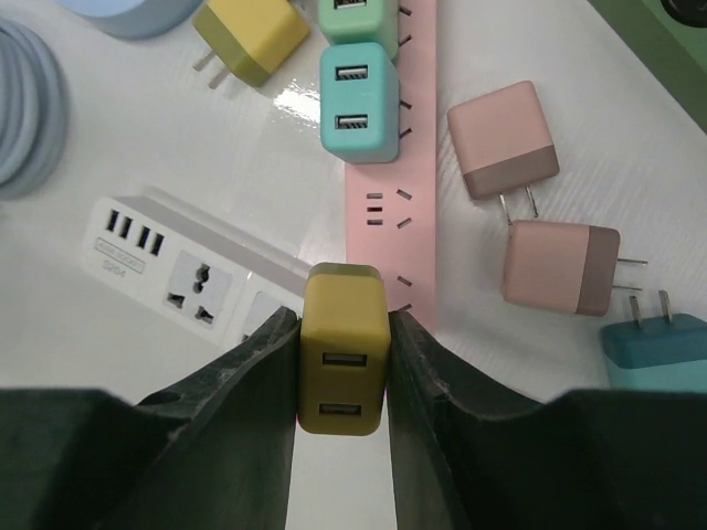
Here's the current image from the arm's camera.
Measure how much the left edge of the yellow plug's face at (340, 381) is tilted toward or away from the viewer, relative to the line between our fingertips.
0 degrees
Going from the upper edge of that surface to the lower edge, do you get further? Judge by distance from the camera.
Yes
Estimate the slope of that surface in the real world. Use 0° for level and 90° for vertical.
20 degrees
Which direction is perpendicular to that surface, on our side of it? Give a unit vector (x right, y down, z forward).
[0.01, 0.38, -0.92]
